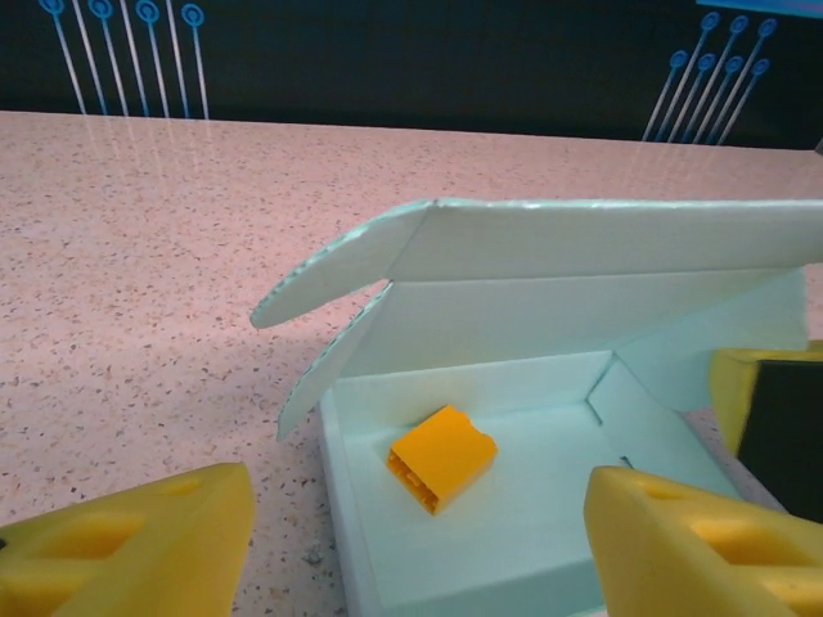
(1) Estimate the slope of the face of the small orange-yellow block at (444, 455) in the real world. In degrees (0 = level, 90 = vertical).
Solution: 3°.
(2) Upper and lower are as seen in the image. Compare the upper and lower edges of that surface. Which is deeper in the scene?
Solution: Upper.
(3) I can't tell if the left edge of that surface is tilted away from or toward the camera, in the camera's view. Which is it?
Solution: Toward.
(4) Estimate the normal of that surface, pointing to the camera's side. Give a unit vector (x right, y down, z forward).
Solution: (0.16, -0.71, -0.69)
